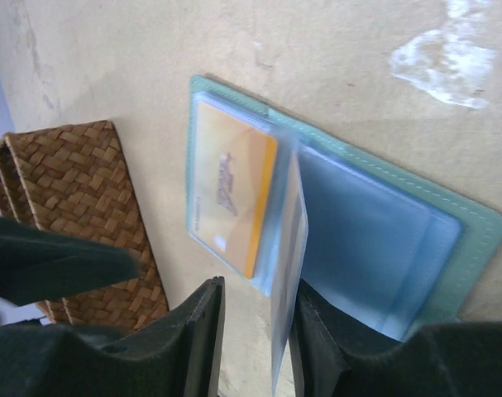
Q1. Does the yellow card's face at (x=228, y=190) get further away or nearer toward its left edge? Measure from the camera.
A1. further away

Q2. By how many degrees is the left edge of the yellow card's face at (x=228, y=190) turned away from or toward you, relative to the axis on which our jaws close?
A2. away by 46 deg

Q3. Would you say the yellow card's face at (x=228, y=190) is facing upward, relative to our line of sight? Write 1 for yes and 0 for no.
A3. 0

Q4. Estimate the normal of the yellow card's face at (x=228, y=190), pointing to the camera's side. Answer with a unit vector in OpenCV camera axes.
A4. (-0.73, 0.28, -0.62)

